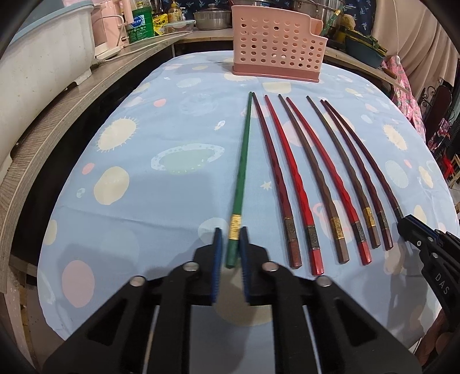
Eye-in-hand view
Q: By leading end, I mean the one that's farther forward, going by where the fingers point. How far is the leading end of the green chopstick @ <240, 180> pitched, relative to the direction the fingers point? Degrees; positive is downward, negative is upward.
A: -42
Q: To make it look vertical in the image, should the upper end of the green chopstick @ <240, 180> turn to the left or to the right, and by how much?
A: Turn it to the left by 7°
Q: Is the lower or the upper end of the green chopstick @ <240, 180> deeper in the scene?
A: The upper end
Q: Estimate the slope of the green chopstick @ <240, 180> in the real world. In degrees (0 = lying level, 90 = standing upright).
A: 0°
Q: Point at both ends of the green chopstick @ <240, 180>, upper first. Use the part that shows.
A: <250, 92> and <229, 268>
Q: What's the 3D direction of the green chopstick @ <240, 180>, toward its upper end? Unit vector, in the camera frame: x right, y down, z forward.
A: x=0.13, y=-0.83, z=0.54
